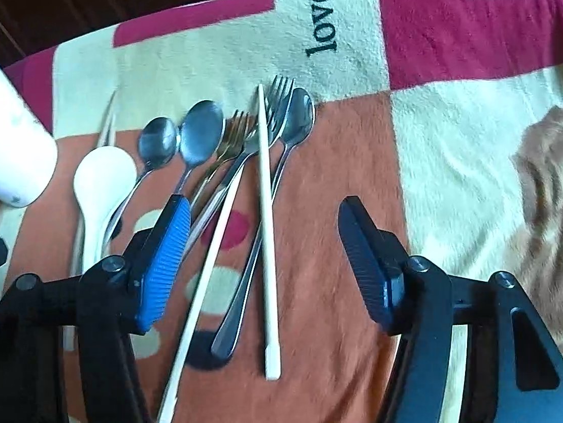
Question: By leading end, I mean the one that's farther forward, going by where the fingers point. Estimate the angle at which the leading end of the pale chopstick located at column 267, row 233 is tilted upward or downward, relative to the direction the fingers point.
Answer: up by 42 degrees

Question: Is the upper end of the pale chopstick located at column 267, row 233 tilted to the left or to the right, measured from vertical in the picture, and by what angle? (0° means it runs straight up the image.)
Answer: left by 3 degrees

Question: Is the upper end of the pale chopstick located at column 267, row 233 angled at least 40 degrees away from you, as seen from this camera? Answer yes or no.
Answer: no

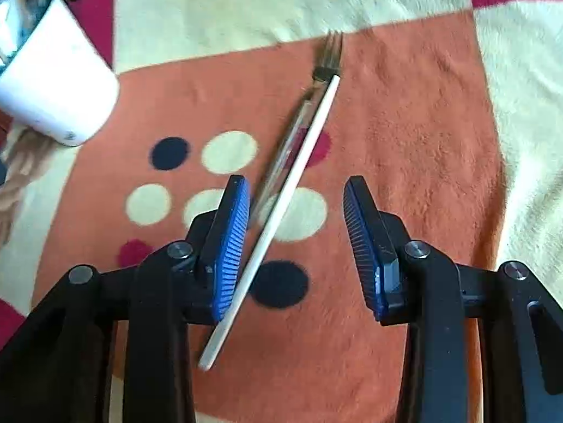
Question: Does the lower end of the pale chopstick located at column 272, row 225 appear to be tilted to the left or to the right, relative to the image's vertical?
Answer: left

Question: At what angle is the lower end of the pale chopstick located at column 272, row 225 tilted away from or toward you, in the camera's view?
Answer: toward by 5 degrees

